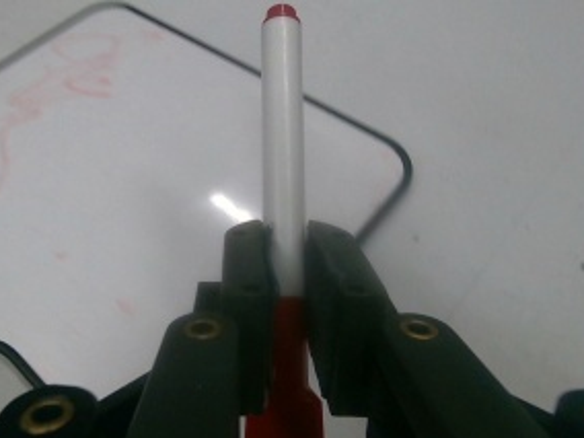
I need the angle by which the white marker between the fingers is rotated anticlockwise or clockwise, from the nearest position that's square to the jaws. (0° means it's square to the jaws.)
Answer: 1° anticlockwise
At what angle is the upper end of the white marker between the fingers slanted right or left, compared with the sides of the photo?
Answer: 1° left
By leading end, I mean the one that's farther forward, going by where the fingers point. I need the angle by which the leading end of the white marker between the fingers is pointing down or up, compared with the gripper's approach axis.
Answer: 66° up
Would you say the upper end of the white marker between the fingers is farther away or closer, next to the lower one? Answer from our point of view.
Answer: farther away
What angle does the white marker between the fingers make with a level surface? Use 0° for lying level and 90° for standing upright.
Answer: 24°
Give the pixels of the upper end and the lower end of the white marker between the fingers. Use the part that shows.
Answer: x=282, y=4 and x=288, y=295
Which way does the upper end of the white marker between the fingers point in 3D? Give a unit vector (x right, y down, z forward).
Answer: (-0.02, -0.99, 0.17)
